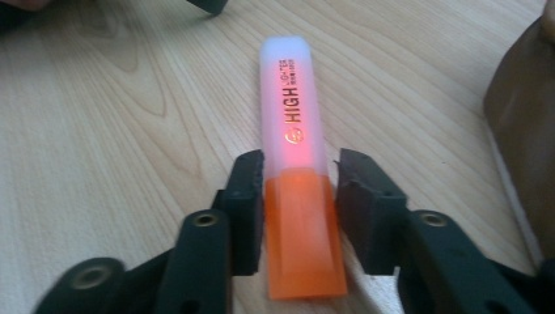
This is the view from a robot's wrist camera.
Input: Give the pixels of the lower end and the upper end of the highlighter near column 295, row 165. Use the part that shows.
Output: column 310, row 297 and column 280, row 36
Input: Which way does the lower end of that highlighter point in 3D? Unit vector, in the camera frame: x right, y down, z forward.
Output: (0.07, 0.87, -0.49)
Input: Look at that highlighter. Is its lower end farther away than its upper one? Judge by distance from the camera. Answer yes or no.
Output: No
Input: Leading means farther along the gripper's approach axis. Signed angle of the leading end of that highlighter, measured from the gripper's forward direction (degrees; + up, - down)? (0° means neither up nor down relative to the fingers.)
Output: 43
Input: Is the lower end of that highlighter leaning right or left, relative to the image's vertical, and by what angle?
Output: 7° right
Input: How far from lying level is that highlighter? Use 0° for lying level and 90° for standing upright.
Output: 2°
